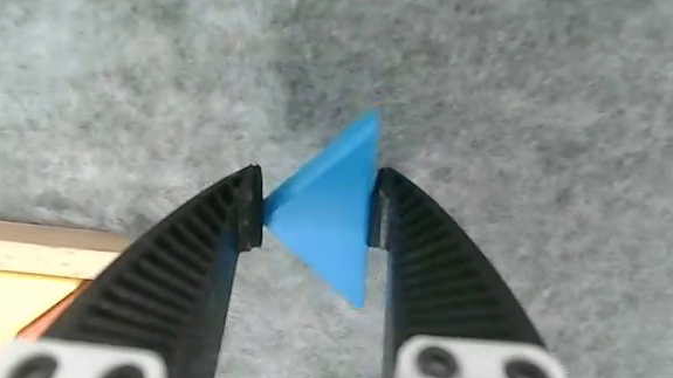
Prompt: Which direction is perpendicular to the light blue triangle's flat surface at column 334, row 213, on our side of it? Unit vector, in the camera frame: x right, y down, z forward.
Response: (0.11, 0.66, -0.74)

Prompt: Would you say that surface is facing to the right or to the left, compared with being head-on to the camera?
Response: right

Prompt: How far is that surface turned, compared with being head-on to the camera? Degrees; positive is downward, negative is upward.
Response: 44

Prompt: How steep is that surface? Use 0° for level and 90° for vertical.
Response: 13°

